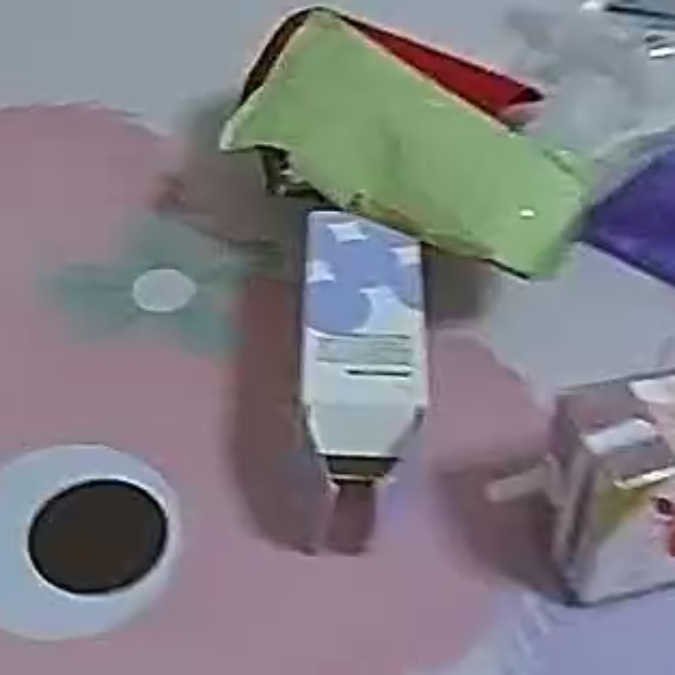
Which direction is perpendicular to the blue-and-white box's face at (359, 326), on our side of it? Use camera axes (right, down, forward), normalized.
[0.00, -0.69, -0.72]
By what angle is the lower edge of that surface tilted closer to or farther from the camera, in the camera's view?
closer to the camera by 44 degrees
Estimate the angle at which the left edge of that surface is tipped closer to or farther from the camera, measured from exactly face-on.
closer to the camera by 1 degree
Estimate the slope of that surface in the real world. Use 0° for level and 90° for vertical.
3 degrees
